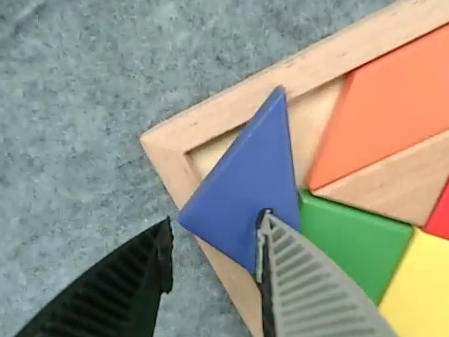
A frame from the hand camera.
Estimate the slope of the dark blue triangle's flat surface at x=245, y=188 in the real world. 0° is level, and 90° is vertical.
2 deg

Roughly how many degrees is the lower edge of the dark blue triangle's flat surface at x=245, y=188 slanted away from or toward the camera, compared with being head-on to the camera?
away from the camera by 19 deg

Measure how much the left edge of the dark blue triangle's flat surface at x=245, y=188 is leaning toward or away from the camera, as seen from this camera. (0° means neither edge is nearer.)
toward the camera by 4 deg

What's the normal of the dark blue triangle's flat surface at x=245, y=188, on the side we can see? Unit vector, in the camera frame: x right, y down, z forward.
(0.03, 0.29, -0.96)

